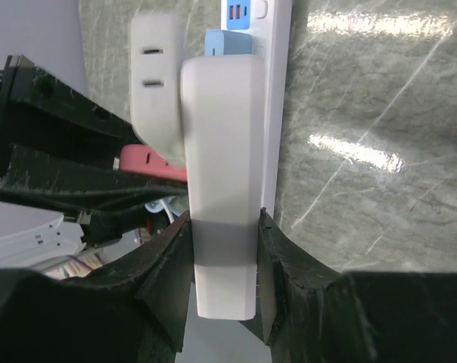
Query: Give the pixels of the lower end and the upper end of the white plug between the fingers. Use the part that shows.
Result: (227, 320) and (221, 54)
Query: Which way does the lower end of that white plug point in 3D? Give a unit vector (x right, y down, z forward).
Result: (0.01, 0.89, 0.45)
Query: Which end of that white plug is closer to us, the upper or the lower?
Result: The upper end.
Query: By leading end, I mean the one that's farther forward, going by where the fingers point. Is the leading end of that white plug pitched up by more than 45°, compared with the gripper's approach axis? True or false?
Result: True.
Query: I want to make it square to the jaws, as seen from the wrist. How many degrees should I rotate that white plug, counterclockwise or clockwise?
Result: 0°.
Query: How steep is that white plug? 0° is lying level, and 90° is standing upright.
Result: 5°.
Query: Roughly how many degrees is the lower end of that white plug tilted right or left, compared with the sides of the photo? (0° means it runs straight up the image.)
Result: 1° right.
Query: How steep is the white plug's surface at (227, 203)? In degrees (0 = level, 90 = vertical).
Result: 48°.
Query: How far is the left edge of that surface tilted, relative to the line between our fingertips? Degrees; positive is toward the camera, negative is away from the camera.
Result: 5
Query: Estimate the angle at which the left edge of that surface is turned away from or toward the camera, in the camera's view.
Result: 3° toward the camera.
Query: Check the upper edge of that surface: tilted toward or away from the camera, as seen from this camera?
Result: Toward the camera.
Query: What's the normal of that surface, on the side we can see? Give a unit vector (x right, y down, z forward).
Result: (0.05, 0.45, -0.89)
